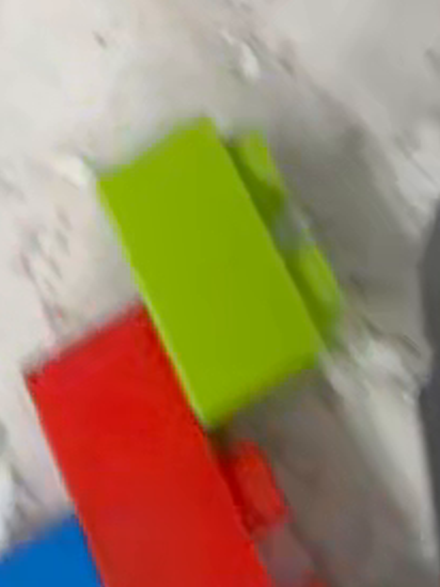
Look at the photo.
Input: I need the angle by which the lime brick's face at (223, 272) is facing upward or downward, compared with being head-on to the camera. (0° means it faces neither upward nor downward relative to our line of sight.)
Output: 7° upward.
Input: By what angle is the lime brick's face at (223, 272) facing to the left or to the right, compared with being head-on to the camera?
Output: 1° to the left.
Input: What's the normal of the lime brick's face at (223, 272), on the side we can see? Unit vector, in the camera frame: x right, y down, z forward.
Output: [-0.02, -0.12, -0.99]
